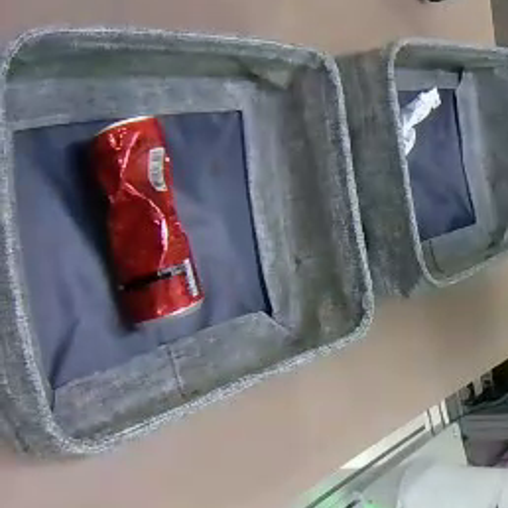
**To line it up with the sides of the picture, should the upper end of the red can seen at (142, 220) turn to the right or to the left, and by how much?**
turn it 11° right

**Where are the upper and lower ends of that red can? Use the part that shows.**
(125, 120) and (165, 320)

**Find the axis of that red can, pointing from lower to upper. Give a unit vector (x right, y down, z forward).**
x=-0.24, y=-0.97, z=-0.08

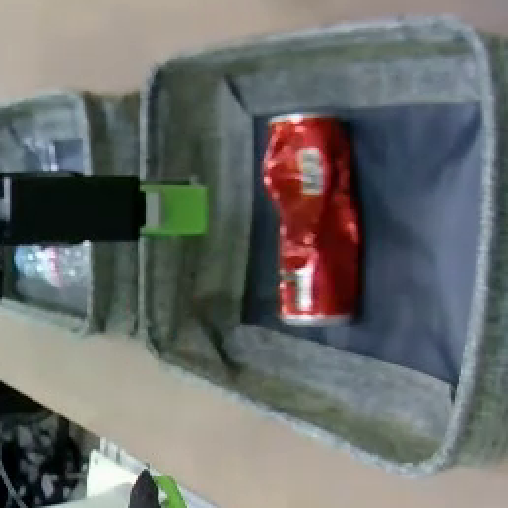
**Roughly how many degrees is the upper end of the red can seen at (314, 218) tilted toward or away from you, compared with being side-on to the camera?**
7° away

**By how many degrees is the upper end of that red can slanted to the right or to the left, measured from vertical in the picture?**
7° left

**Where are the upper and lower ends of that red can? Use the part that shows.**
(299, 113) and (324, 324)

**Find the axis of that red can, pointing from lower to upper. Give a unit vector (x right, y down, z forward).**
x=-0.10, y=-0.99, z=0.08

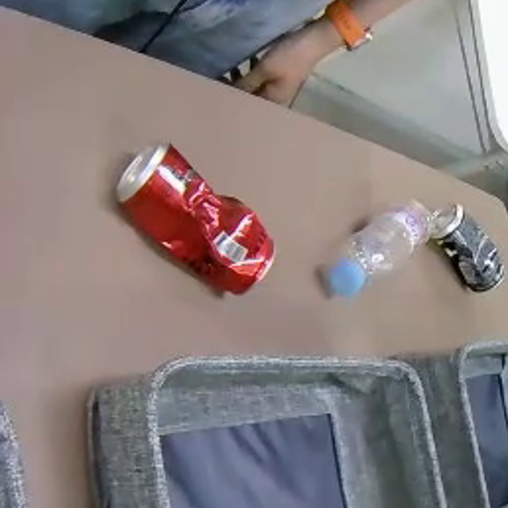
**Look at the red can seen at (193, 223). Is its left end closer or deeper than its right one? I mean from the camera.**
closer

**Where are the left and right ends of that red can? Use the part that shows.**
(125, 169) and (263, 277)

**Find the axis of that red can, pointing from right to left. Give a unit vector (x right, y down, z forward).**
x=-0.70, y=-0.53, z=-0.47

